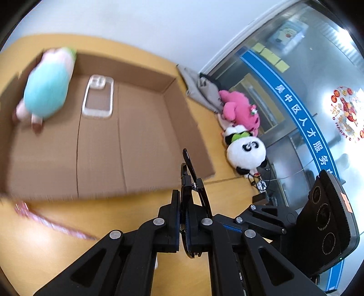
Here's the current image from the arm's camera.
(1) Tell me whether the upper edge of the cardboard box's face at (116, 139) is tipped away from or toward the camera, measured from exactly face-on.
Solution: Away
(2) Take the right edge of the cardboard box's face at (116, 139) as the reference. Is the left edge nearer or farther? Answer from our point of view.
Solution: Nearer
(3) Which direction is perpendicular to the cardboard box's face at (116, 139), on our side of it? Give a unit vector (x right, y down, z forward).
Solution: (0.61, -0.48, -0.63)
